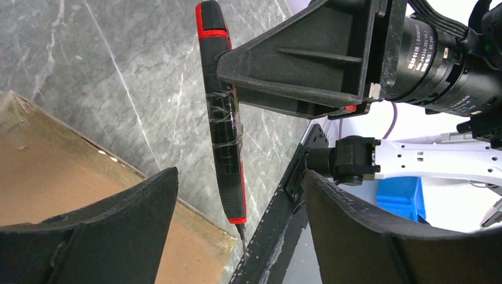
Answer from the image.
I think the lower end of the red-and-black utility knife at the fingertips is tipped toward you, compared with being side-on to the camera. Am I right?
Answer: no
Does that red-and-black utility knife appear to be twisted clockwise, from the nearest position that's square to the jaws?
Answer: no
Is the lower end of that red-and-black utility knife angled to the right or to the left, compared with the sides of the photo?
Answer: right
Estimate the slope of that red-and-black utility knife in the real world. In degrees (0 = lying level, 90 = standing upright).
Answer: 11 degrees
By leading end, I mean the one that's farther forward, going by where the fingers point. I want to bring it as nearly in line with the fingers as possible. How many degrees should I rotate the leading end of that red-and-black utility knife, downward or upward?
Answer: turn it 55 degrees down
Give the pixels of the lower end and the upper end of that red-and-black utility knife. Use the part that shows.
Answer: (x=243, y=259) and (x=204, y=1)
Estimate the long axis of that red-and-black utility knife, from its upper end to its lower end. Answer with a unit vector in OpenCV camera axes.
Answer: x=0.12, y=0.96, z=0.27
